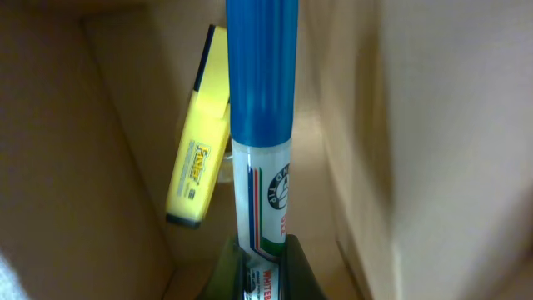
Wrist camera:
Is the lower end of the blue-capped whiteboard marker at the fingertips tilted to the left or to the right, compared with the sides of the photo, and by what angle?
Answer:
0°.
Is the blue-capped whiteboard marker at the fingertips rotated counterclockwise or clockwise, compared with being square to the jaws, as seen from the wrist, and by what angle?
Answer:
0°.
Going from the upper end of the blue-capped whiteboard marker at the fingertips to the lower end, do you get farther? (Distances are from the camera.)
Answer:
Yes.
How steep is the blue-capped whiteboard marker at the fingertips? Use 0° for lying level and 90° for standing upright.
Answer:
2°.
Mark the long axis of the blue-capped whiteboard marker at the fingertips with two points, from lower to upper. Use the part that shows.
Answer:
(262, 299) and (261, 0)
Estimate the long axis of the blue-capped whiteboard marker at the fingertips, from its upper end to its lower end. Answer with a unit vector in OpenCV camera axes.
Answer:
[0.00, 0.94, 0.35]
